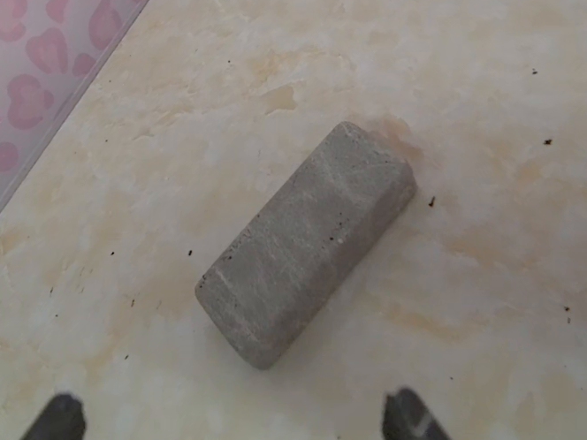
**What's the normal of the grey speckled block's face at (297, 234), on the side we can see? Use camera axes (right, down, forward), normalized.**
(-0.38, -0.45, -0.80)

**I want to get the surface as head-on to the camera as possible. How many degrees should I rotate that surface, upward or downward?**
turn it down by 28°

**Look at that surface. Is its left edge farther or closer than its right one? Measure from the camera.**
farther

